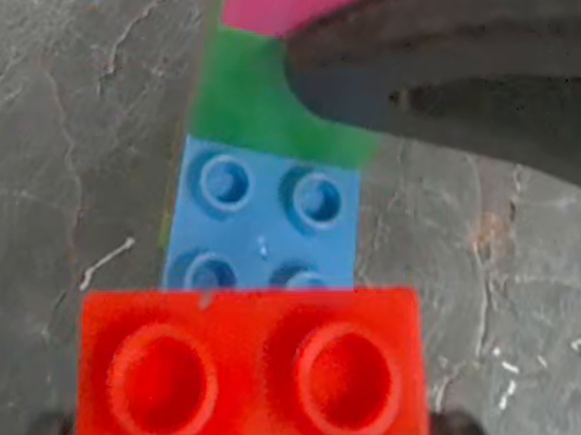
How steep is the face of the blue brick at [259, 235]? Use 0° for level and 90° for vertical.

4°.

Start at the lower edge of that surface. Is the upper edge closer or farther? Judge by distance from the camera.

Farther.

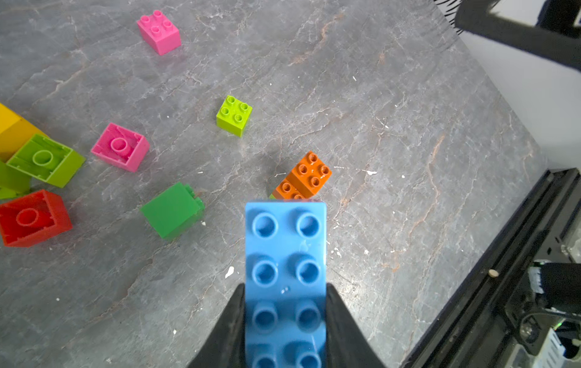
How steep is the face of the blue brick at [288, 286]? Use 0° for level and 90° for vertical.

19°.

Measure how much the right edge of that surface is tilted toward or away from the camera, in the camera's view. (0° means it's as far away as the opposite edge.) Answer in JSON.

{"direction": "away", "degrees": 3}

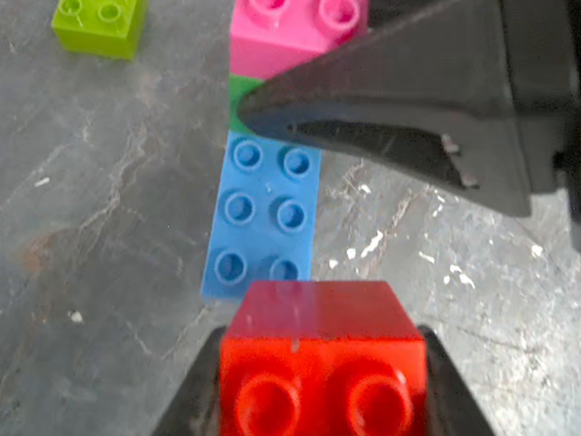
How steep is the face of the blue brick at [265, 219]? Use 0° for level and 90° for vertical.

4°.

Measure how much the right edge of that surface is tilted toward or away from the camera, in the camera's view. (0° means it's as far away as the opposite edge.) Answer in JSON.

{"direction": "away", "degrees": 1}

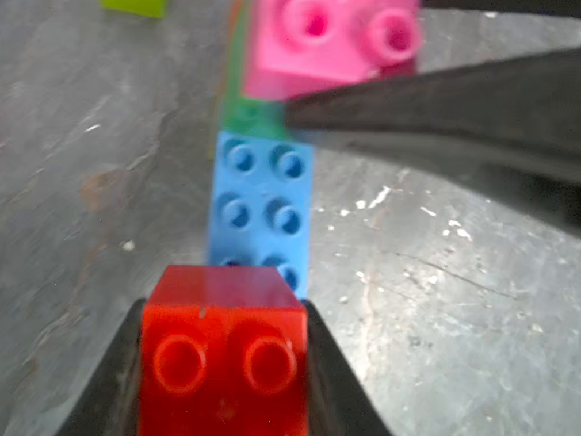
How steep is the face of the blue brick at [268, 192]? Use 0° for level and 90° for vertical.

4°.

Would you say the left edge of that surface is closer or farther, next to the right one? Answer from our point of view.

Closer.

